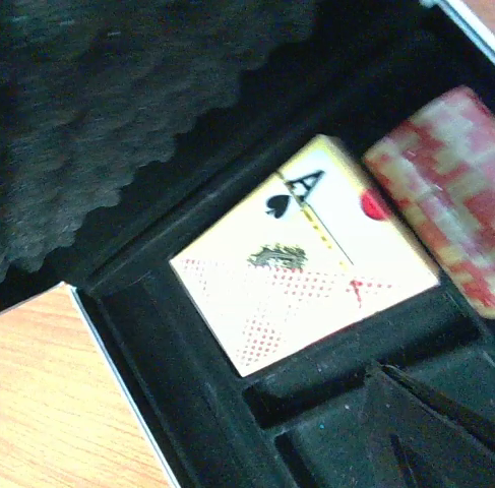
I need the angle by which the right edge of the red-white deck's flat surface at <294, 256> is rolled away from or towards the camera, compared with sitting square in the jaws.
Towards the camera by 28 degrees
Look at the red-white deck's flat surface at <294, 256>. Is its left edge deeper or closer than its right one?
Deeper
